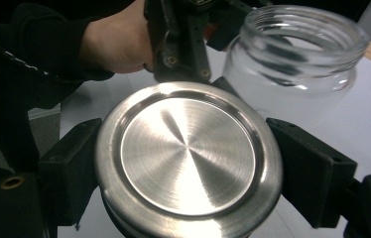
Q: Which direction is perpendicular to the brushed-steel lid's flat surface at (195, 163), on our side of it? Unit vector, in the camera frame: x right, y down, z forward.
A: [0.08, -0.53, -0.85]
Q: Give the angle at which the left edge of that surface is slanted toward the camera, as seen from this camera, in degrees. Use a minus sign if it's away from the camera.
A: 8
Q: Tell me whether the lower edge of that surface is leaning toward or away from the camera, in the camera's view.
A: toward the camera
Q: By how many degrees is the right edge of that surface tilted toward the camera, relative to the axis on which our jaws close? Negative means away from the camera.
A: 1
